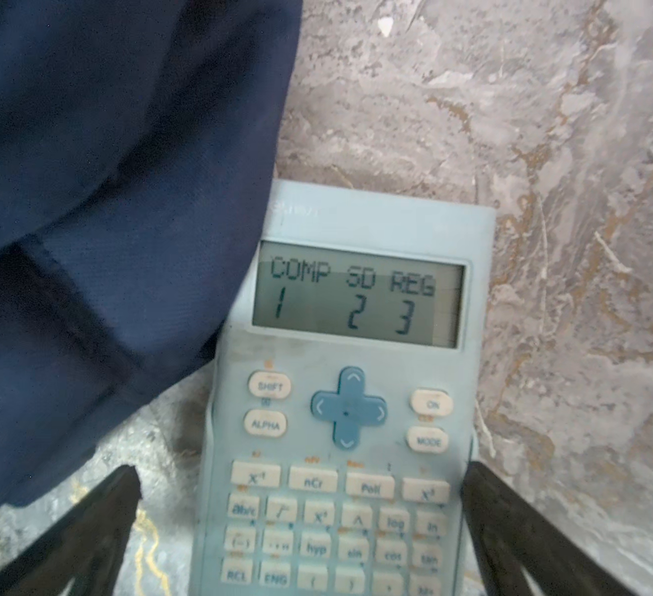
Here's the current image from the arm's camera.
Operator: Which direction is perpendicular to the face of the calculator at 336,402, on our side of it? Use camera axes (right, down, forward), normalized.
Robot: (0.08, -0.01, -1.00)
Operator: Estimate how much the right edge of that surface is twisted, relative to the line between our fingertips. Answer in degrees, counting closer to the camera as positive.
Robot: 1
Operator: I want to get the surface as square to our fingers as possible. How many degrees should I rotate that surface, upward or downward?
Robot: Turn it downward by 28°
